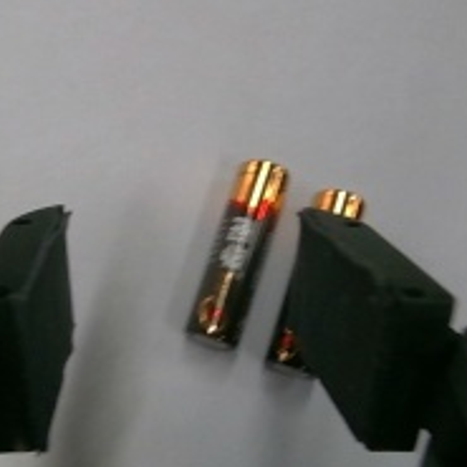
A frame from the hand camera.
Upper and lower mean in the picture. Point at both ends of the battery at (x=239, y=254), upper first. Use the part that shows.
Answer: (x=270, y=161) and (x=209, y=344)
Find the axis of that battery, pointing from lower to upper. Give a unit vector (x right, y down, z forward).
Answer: x=0.29, y=-0.89, z=0.35
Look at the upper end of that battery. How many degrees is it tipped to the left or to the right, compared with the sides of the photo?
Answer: right by 18 degrees
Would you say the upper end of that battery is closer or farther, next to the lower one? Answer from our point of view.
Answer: farther
